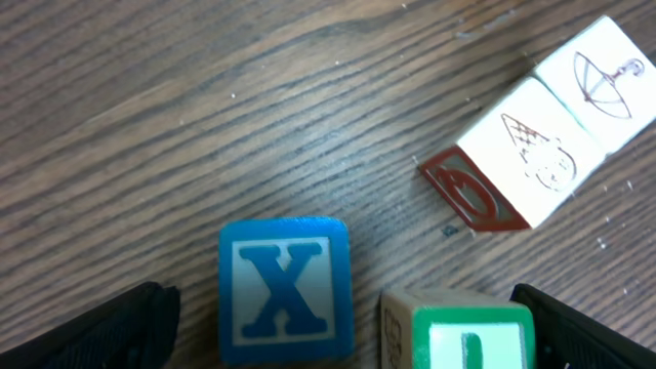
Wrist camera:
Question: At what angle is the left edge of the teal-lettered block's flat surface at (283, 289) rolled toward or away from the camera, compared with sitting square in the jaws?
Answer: 5° toward.

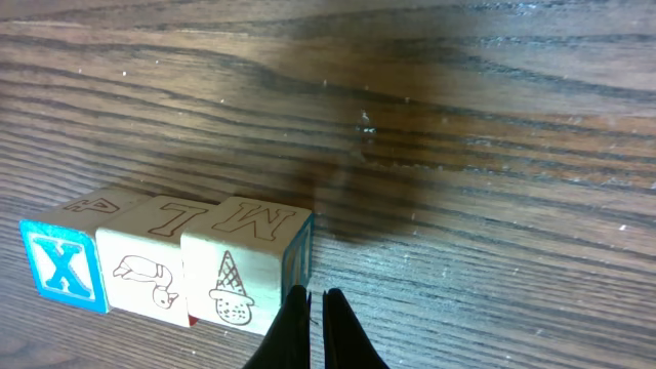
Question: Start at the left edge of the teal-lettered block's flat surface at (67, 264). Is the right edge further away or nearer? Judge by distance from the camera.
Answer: Nearer.

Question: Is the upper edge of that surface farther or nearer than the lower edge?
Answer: Nearer.

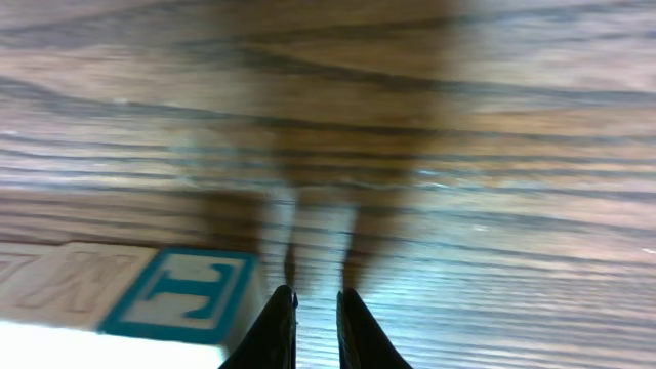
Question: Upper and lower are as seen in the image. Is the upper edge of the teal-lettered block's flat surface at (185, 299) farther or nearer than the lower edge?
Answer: Farther.

